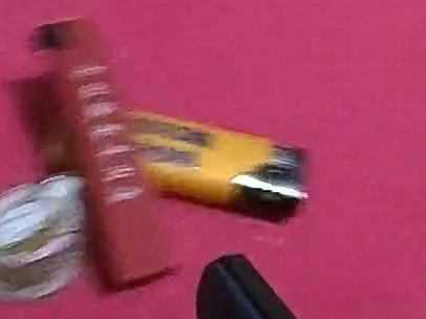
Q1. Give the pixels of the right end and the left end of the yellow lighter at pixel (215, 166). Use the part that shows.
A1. (307, 192) and (123, 140)

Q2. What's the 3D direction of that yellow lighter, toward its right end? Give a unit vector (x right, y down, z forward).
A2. x=0.94, y=0.27, z=0.19

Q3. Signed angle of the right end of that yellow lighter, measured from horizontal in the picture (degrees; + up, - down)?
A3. -16

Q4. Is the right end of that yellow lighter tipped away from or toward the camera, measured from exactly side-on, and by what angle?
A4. away by 12°

